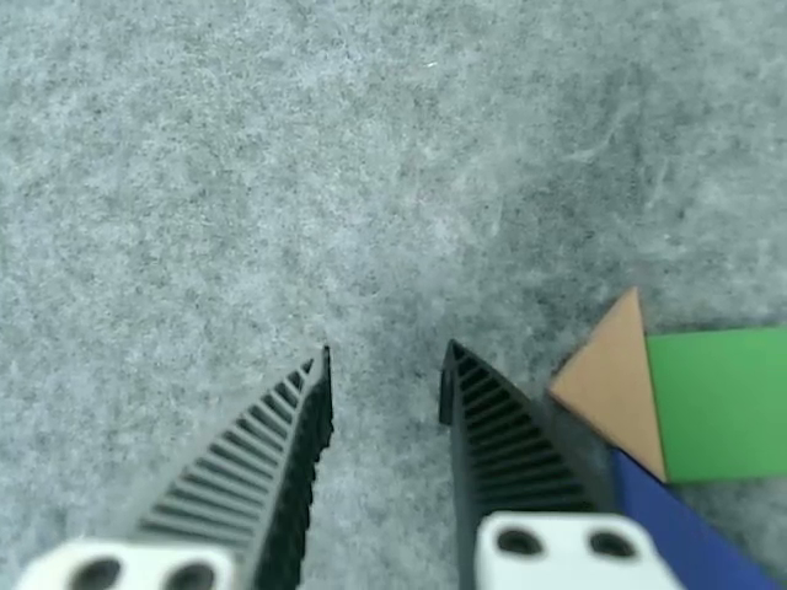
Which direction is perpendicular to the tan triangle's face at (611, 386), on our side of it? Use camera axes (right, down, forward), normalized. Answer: (-0.09, -0.20, -0.98)
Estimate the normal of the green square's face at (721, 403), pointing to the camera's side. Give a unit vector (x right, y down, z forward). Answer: (-0.10, -0.18, -0.98)
